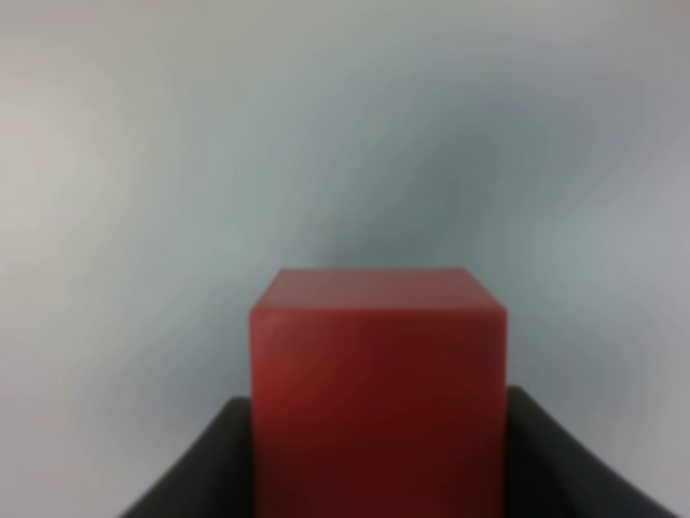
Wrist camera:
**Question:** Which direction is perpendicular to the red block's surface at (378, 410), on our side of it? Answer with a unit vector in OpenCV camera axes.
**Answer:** x=-0.01, y=0.15, z=-0.99

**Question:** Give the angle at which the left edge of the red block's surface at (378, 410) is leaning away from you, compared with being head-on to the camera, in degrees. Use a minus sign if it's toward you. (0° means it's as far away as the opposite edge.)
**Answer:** -3

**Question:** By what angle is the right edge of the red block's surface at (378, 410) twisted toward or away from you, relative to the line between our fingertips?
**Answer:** Toward by 1°.

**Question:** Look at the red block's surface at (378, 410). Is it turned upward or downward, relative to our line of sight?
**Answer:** Down.

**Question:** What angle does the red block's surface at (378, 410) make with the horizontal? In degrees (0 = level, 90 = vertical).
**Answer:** 12°.

